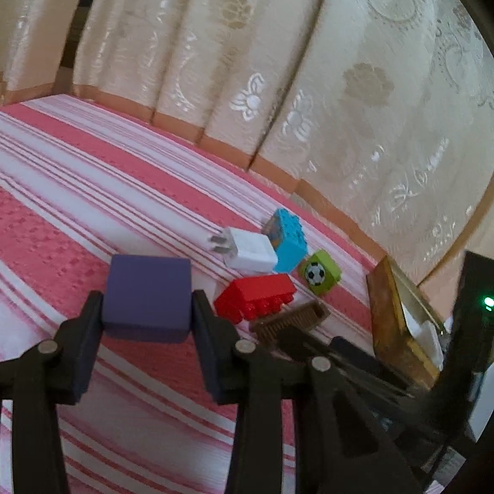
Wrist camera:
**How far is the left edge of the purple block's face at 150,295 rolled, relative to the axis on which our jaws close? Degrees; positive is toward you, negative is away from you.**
-2

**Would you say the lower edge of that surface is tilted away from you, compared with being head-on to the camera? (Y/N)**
N

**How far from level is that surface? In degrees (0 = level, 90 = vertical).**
22 degrees

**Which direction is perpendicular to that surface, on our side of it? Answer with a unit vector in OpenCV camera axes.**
x=0.29, y=-0.56, z=-0.78

